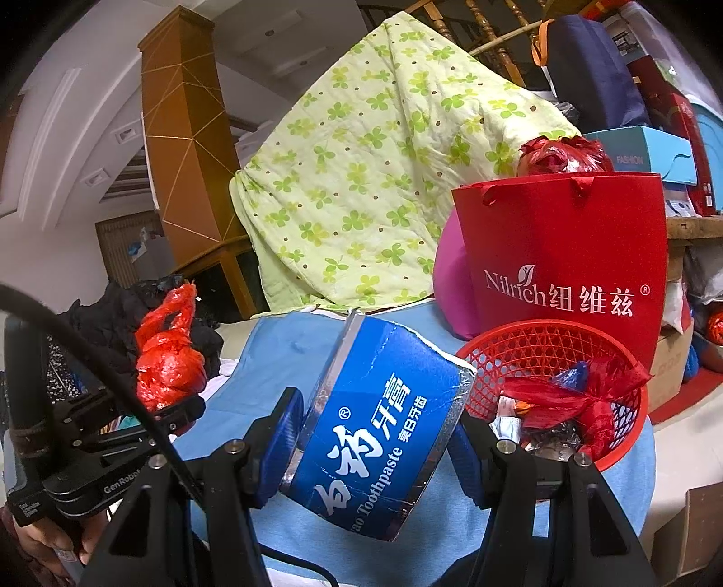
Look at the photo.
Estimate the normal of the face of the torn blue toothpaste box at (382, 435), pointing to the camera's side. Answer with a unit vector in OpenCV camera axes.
(-0.15, -0.32, -0.93)
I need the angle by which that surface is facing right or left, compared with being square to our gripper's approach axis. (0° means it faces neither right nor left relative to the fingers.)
9 degrees left
